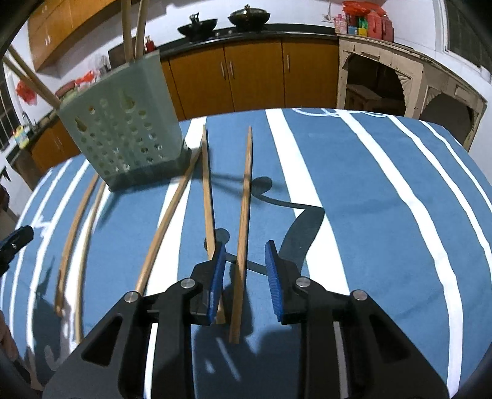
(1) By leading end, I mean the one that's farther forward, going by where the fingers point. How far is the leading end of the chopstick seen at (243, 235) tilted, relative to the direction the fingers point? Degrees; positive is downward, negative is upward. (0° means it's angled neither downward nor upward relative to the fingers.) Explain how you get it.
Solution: Ends: upper (251, 126); lower (234, 343)
Axis, lower to upper (right, down, forward): (0.06, -0.77, 0.64)
Fingers: (0.00, -0.26, 0.97)
Result: -35
